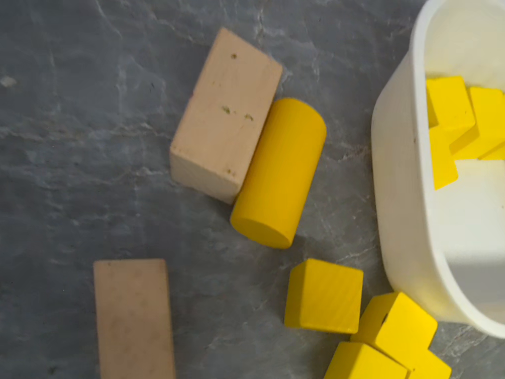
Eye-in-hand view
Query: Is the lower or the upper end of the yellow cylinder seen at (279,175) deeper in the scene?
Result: The upper end.
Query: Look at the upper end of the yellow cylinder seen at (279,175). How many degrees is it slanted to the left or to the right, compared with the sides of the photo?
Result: To the right by 18°.
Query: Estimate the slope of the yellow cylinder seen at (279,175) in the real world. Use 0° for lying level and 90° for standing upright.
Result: 1°.
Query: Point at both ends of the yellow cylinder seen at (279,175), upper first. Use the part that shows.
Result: (304,102) and (257,242)
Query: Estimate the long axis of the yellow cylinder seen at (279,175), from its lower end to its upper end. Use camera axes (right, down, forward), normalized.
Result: [0.35, -0.86, 0.37]
